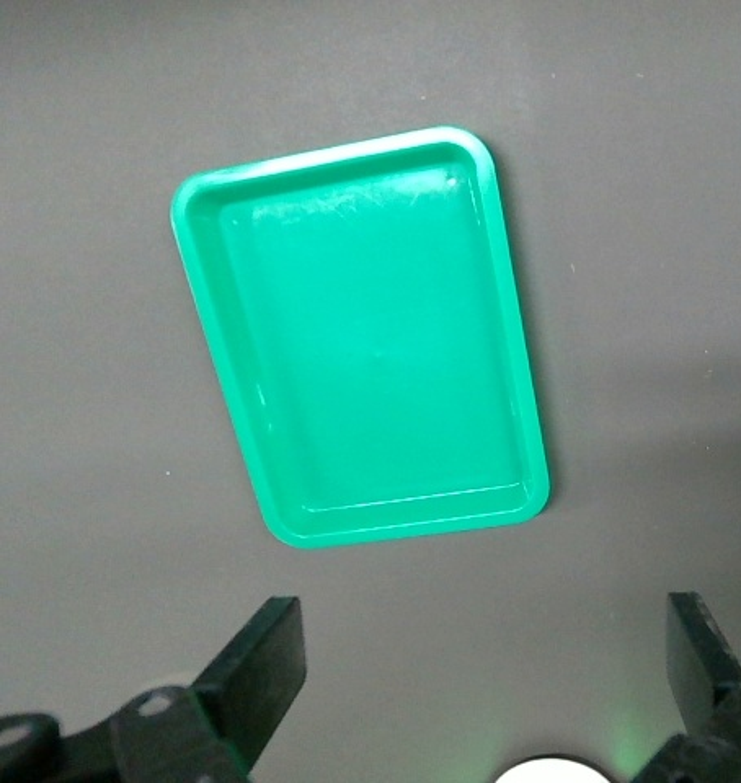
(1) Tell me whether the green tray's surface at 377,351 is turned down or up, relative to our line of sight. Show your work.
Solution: Normal (right, down, forward): [-0.30, 0.27, -0.91]
Result: Down
